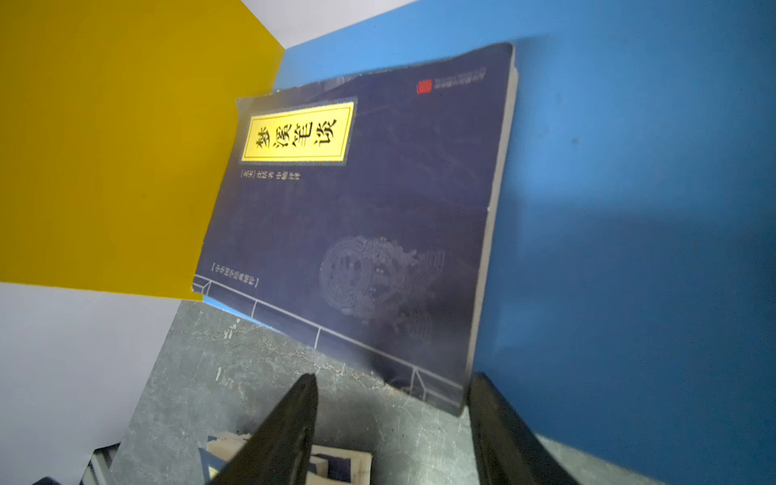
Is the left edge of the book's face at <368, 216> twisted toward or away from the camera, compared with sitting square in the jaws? Away
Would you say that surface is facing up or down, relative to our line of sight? Up
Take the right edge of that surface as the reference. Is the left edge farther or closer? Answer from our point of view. Farther
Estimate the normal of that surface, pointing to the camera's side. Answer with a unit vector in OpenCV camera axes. [-0.50, -0.20, -0.84]
